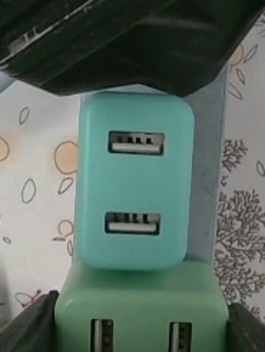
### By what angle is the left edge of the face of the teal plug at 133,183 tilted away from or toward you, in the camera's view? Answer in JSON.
{"direction": "toward", "degrees": 3}

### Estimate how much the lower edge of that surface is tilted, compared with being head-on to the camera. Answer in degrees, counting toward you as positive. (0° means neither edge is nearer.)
0

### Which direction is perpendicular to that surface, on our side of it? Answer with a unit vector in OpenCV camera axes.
[0.04, -0.02, -1.00]

